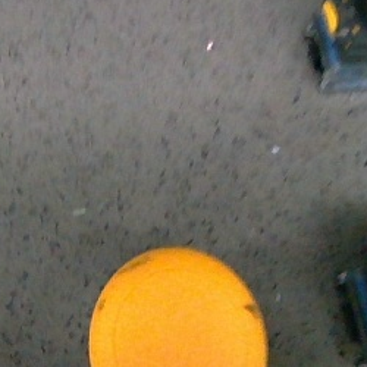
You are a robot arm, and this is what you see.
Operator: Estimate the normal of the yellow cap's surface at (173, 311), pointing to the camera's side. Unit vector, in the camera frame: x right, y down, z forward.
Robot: (0.12, -0.30, -0.95)
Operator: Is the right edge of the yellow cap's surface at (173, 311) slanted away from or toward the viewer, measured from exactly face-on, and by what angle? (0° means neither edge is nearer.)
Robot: 6° away
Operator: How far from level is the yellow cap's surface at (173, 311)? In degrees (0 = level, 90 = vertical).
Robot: 2°
